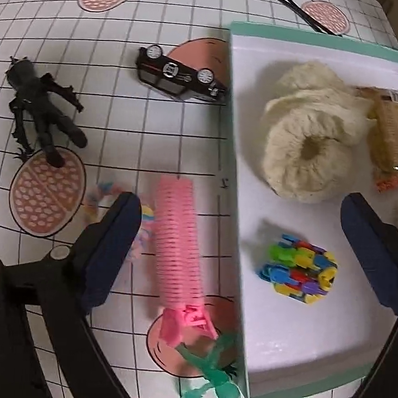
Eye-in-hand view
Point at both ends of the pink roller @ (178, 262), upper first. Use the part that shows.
(174, 175) and (186, 346)
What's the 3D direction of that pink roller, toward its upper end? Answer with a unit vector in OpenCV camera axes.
(-0.04, -0.98, 0.18)
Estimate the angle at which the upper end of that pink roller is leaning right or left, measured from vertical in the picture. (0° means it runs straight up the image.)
Left by 4°
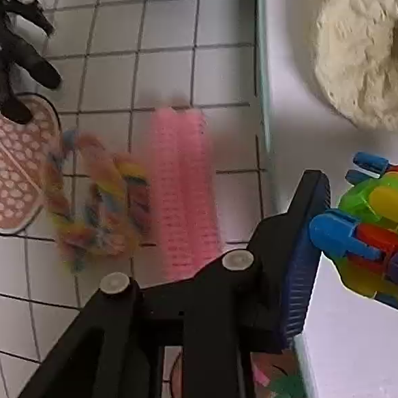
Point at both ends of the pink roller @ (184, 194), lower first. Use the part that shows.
(194, 279) and (179, 108)
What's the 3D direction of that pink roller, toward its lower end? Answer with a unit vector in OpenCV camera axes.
(0.07, 0.98, -0.18)
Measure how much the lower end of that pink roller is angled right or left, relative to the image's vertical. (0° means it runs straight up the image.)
Right by 5°
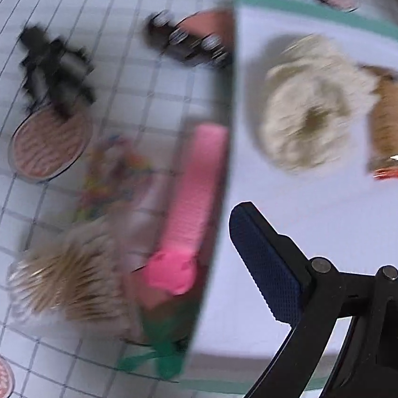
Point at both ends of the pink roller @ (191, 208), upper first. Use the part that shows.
(213, 123) and (163, 291)
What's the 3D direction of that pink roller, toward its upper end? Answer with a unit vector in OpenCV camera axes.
(0.25, -0.94, 0.24)
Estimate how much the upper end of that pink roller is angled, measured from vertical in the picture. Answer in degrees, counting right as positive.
16
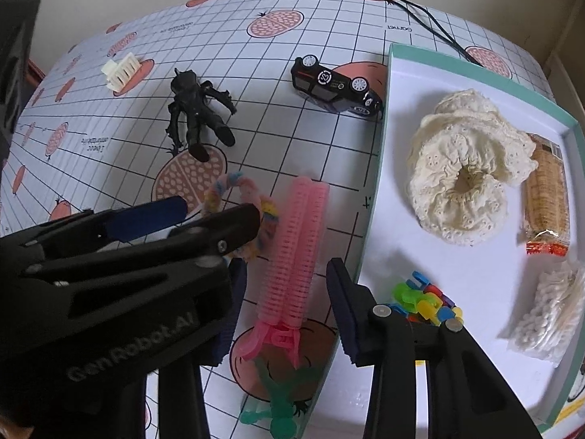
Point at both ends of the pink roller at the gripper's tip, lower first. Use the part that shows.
(267, 365) and (313, 179)
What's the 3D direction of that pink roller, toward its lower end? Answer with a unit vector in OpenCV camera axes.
(-0.23, 0.95, -0.21)
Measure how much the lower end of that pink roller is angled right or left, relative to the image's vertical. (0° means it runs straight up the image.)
Left by 14°
